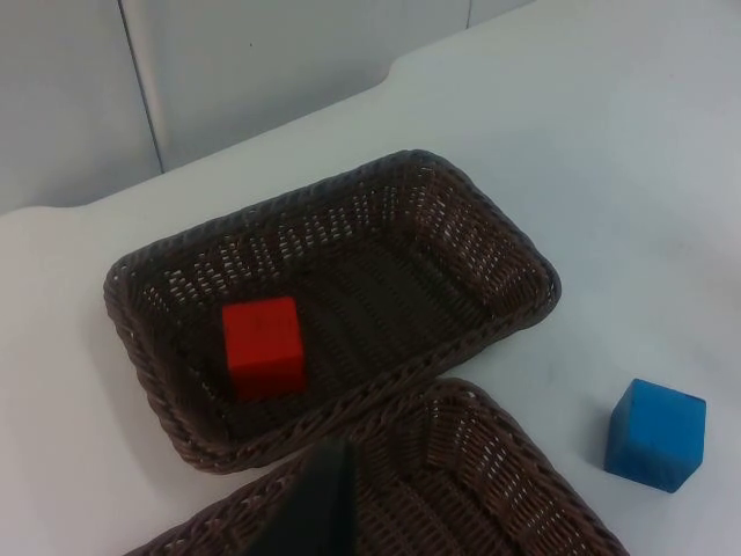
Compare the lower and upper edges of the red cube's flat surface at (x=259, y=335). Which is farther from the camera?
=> Upper
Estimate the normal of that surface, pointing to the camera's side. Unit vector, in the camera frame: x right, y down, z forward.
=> [0.03, -0.60, -0.80]
